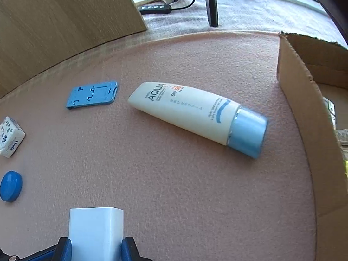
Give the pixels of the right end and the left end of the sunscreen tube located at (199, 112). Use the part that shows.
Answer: (263, 142) and (130, 91)
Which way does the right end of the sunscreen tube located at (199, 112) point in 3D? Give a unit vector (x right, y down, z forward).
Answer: [0.83, 0.33, -0.45]
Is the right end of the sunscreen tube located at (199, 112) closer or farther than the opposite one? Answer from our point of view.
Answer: Closer
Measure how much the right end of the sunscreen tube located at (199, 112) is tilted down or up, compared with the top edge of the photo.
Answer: Down by 21 degrees
